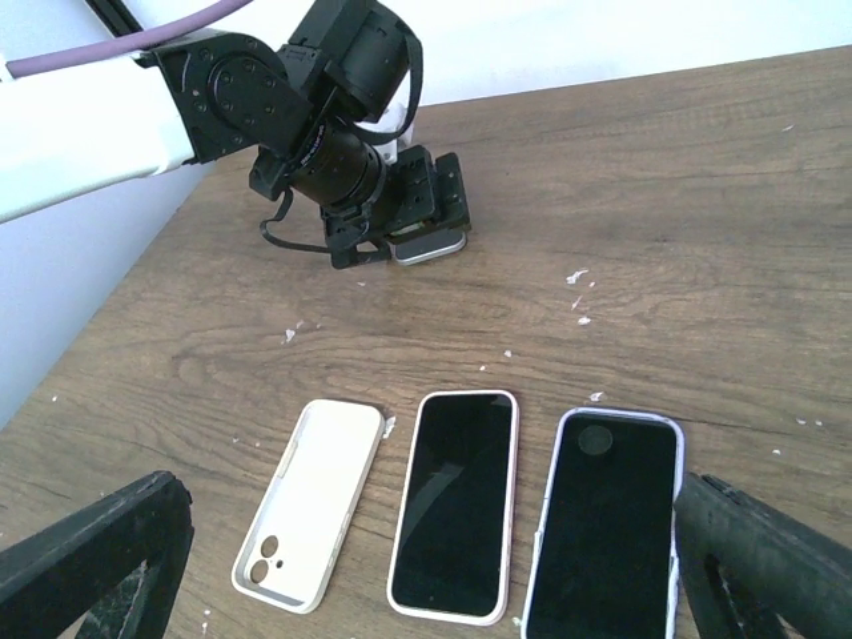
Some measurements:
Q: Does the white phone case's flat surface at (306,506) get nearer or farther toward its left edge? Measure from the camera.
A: Farther.
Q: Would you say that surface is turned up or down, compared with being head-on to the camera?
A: Up.
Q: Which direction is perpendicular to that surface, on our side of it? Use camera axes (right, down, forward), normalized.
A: [-0.38, -0.57, -0.73]
